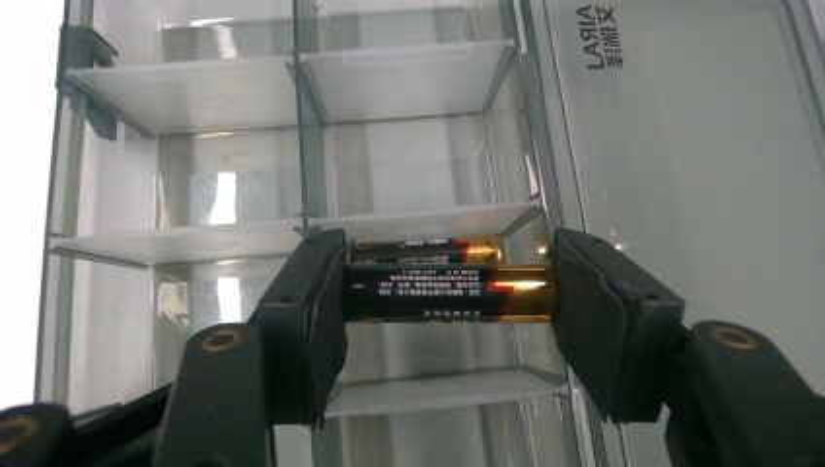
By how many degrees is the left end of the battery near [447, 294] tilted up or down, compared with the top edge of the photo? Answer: 1 degree up
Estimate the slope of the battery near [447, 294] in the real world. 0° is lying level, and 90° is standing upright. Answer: 4 degrees
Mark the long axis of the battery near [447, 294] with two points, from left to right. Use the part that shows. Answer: [343, 293] and [555, 295]
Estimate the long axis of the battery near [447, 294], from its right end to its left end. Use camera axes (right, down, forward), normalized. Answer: [-1.00, 0.00, 0.05]
